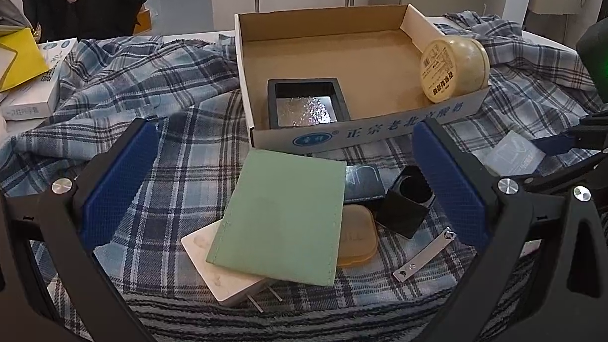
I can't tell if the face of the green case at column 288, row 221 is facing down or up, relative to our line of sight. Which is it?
up
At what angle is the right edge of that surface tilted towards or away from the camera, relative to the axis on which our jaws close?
away by 1°
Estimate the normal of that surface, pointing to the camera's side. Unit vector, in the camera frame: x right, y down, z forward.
[0.06, -0.60, -0.80]
